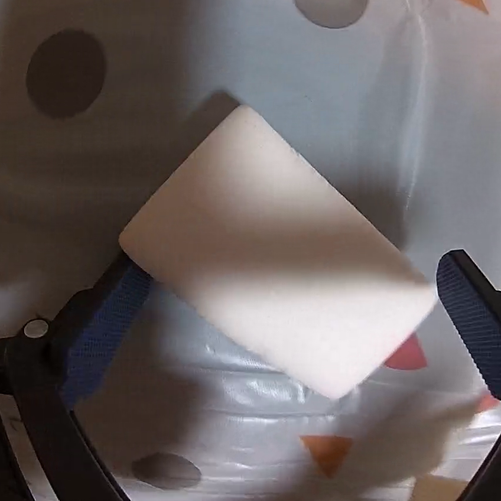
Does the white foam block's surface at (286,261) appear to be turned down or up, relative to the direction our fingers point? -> up
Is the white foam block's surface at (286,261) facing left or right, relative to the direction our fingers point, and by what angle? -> 10° right
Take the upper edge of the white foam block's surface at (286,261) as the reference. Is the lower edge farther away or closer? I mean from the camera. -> farther away
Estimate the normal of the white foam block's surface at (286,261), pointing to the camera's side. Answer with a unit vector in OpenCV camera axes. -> x=0.06, y=0.25, z=-0.97
